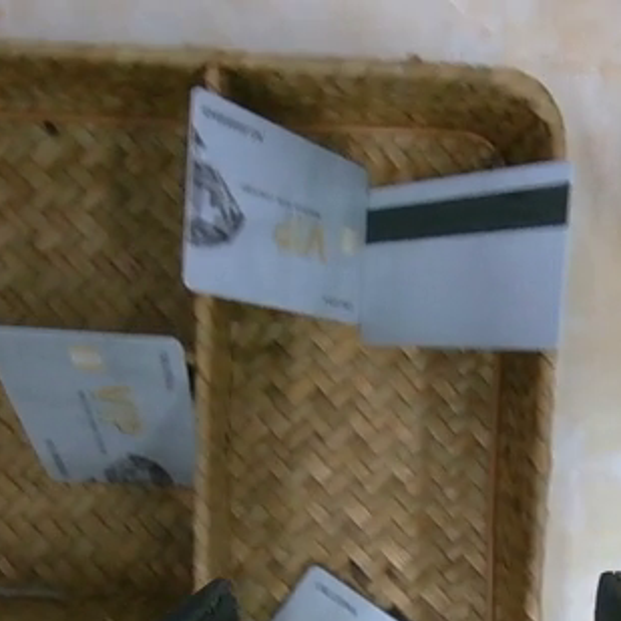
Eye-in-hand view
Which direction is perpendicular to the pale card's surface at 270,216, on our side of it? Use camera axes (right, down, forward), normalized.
x=0.80, y=-0.01, z=-0.60

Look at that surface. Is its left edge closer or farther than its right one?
closer

